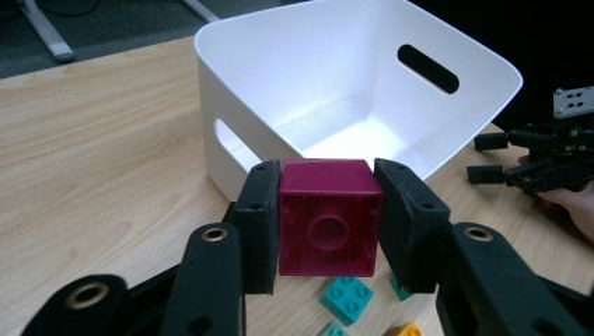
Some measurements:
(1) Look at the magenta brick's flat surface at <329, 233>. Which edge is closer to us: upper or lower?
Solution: upper
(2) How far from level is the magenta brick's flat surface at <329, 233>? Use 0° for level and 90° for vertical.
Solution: 56°
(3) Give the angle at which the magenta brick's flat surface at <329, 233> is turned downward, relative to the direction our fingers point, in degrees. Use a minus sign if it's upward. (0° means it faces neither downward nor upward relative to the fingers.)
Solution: -1
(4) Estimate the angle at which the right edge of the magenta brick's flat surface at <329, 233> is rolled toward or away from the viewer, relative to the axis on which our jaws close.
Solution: toward by 1°
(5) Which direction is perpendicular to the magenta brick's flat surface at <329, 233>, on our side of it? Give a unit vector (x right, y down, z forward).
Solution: (-0.02, 0.29, -0.96)
